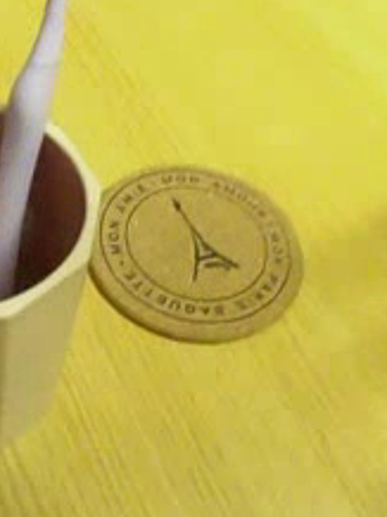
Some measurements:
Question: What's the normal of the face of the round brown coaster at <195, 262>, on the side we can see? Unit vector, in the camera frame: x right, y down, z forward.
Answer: x=0.26, y=-0.55, z=-0.80

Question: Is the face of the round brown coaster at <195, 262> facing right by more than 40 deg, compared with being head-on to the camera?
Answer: No

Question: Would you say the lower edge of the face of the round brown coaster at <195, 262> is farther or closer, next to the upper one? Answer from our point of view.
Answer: Closer

